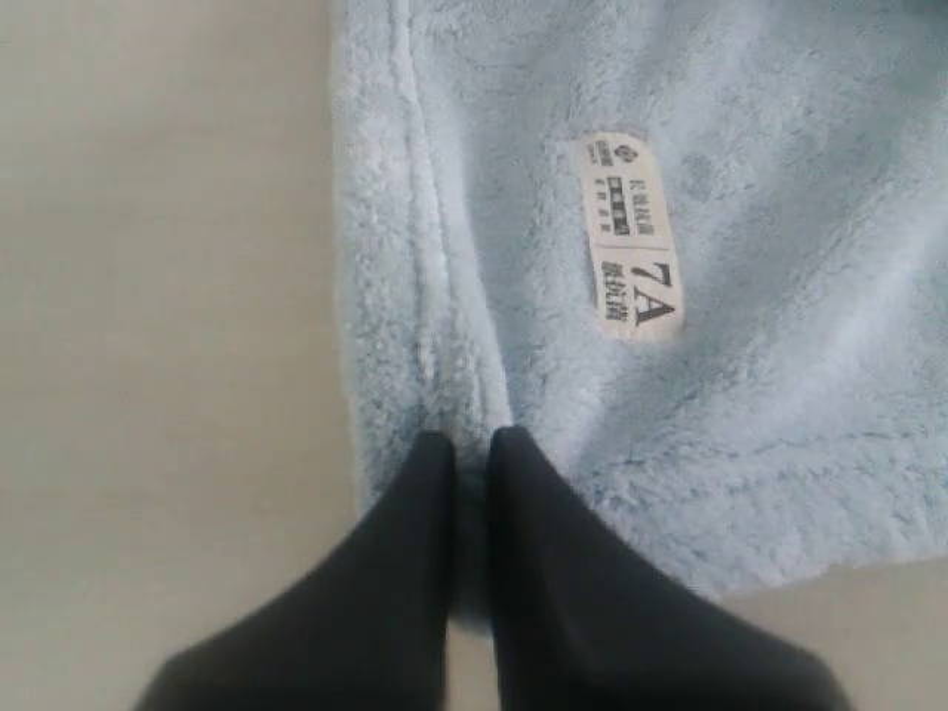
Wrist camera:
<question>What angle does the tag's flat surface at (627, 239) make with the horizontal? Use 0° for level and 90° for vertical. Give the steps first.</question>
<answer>Normal (right, down, forward): (0.14, -0.33, -0.93)
Up: (-0.03, -0.22, -0.97)
Result: 12°.</answer>
